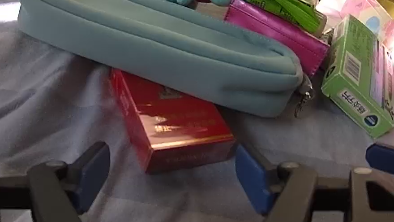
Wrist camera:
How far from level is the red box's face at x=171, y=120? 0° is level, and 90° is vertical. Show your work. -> Normal (right, down, forward): [0.30, -0.69, -0.66]
Up: [0.30, -0.68, -0.67]
Result: 1 degree
